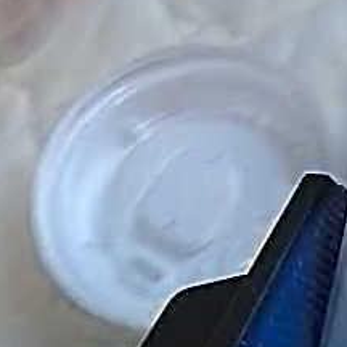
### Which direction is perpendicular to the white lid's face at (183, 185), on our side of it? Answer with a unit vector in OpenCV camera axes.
x=-0.34, y=-0.49, z=-0.80

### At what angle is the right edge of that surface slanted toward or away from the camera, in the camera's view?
Toward by 22°

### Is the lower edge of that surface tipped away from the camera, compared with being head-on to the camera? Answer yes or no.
No

